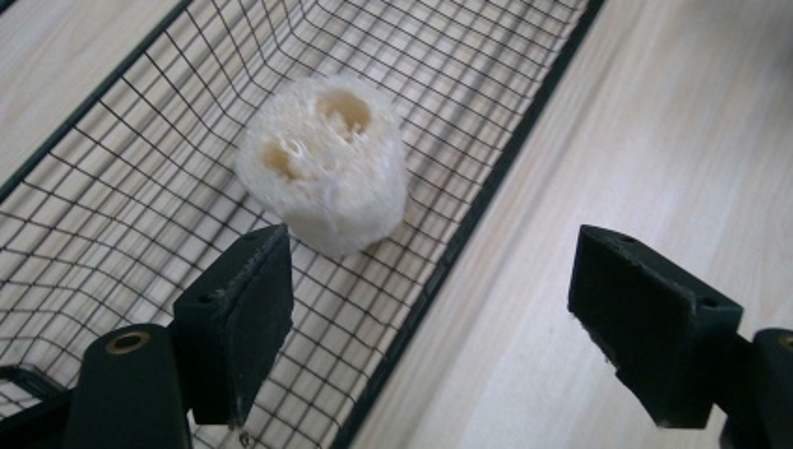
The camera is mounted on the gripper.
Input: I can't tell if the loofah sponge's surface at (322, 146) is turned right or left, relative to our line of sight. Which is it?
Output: left
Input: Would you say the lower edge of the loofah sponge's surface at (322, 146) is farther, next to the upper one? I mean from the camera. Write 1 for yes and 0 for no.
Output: 0
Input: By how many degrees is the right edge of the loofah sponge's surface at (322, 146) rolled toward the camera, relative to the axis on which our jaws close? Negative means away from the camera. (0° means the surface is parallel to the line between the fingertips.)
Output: 4
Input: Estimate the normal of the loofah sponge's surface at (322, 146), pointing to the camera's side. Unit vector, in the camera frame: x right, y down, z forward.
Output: [-0.08, -0.41, -0.91]
